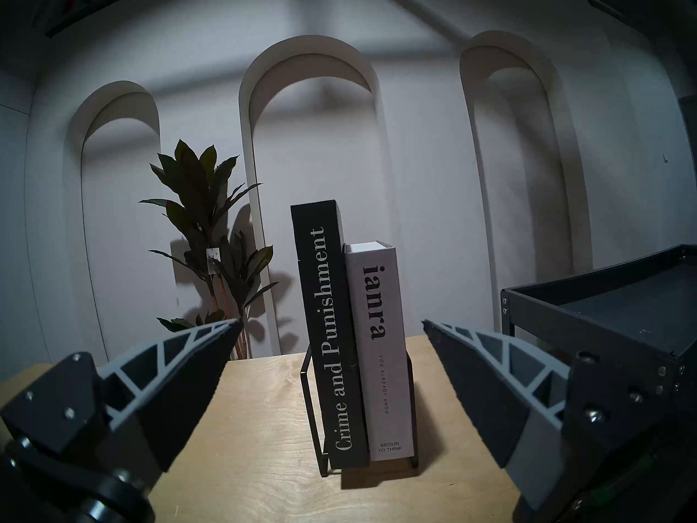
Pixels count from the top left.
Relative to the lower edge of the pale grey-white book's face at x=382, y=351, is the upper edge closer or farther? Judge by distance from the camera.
closer
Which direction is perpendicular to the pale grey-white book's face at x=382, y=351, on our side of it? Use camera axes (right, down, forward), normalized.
(0.04, 0.11, -0.99)
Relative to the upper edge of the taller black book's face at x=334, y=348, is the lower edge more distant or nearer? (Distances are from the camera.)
more distant
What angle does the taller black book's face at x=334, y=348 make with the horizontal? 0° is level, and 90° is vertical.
89°
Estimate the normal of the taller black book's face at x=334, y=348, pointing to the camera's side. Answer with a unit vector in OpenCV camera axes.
(0.00, 0.11, -0.99)
